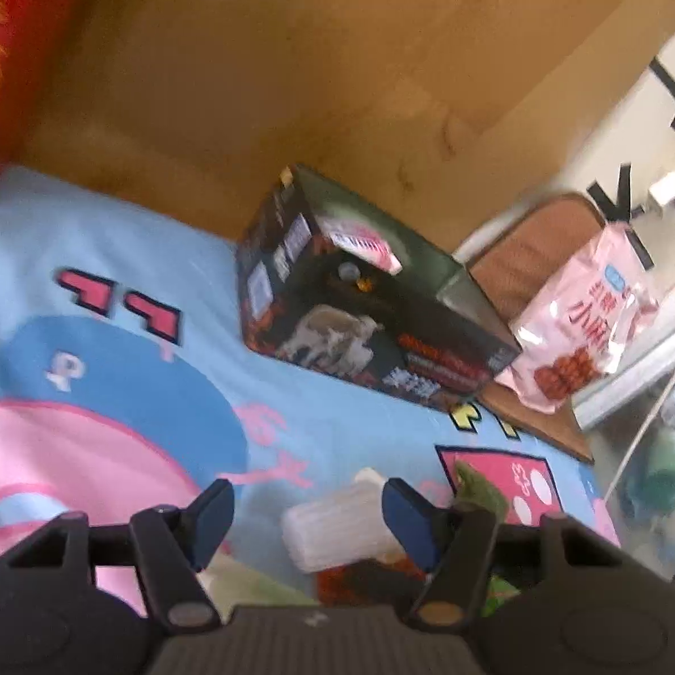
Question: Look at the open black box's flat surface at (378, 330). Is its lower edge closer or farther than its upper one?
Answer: farther

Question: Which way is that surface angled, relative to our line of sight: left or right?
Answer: right

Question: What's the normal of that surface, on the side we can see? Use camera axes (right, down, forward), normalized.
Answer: x=0.22, y=0.67, z=-0.71

